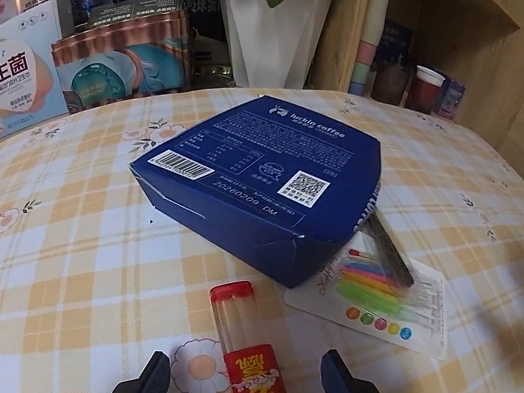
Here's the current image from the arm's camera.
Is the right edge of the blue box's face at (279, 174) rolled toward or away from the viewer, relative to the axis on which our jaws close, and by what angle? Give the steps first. Normal (right, down, forward): [0.12, -0.74, -0.66]
Line between the fingertips: [1.00, 0.02, 0.07]
Result: away from the viewer by 3°
